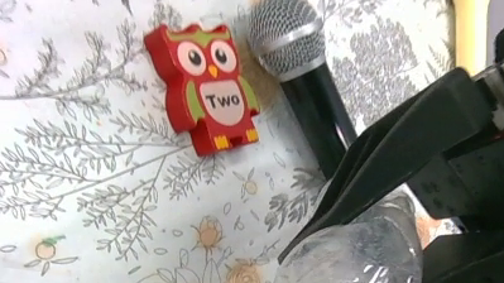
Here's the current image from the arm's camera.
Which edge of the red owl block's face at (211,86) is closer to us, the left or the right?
left
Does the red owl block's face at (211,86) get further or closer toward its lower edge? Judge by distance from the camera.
closer
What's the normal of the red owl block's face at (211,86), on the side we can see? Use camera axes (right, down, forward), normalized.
[0.62, -0.24, -0.75]
